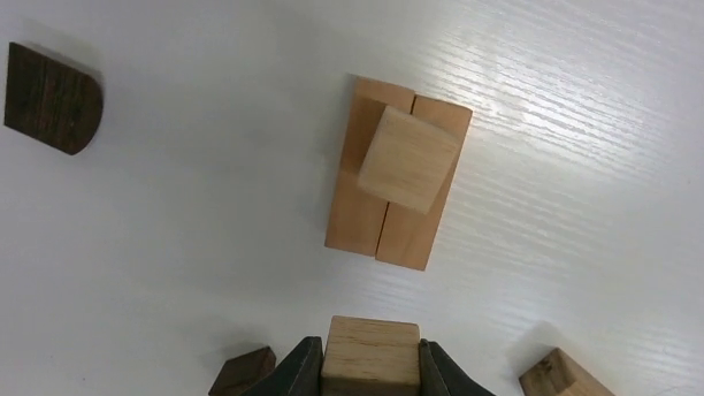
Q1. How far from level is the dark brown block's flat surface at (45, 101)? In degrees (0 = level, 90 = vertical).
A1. 3°

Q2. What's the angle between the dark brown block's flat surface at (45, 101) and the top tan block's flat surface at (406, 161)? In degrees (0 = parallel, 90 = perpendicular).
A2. 4°

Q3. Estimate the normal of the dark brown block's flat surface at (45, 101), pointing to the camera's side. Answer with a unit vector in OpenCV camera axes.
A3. x=-0.06, y=0.21, z=-0.97

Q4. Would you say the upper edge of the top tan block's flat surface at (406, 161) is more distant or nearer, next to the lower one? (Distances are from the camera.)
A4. Nearer

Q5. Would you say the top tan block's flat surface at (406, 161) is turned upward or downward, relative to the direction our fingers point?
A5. Upward

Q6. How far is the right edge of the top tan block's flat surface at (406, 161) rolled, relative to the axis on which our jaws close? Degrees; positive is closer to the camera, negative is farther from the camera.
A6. 1

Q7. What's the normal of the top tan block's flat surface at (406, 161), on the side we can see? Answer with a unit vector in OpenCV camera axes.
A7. x=-0.06, y=0.28, z=-0.96

